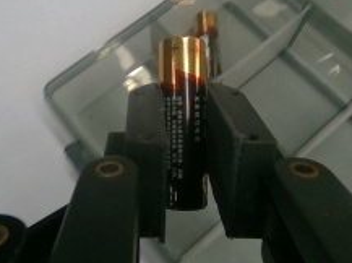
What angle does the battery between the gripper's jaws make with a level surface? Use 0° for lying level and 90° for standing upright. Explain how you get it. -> Ends: lower (190, 210); upper (185, 37)
Axis, upper to lower (right, down, forward): x=0.02, y=1.00, z=0.00
Up: x=0.01, y=-0.28, z=-0.96
Result: 17°
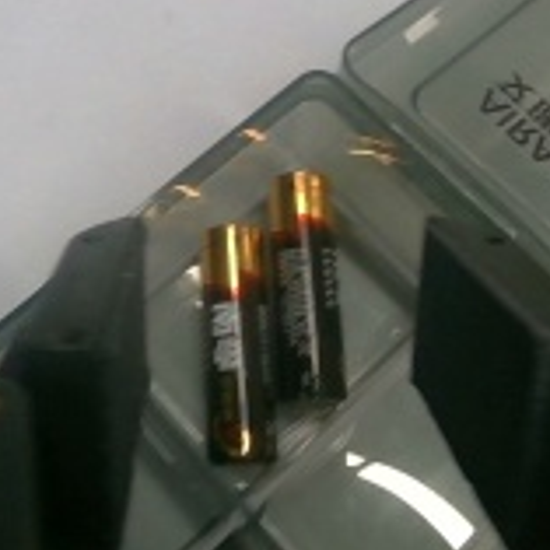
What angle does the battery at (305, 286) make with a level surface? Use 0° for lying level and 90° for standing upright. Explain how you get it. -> Ends: lower (313, 402); upper (296, 172)
Axis, upper to lower (right, down, forward): x=0.06, y=0.97, z=-0.22
Up: x=0.08, y=-0.30, z=-0.95
Result: 4°
